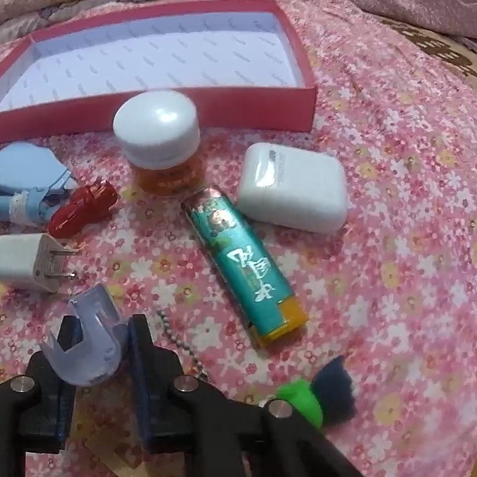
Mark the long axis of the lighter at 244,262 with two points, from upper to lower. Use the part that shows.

196,191 and 286,335

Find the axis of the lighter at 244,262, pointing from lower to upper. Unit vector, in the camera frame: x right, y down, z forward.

[-0.52, -0.75, 0.40]

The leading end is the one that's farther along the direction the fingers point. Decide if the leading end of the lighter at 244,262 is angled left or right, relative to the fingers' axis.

Left

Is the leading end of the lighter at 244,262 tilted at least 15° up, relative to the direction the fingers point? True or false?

True

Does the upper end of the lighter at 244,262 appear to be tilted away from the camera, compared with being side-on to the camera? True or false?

True

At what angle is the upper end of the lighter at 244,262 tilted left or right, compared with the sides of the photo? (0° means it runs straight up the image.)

Left by 32°

